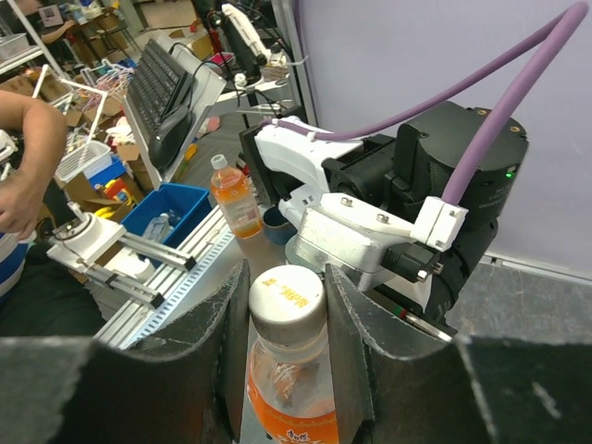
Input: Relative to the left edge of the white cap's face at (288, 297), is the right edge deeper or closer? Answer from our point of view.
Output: Closer
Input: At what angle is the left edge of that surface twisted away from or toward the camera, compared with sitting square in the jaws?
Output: 7 deg away
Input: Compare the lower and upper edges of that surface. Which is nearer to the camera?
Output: Lower
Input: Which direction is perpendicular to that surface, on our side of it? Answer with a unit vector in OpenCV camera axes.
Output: x=-0.12, y=-0.75, z=-0.65
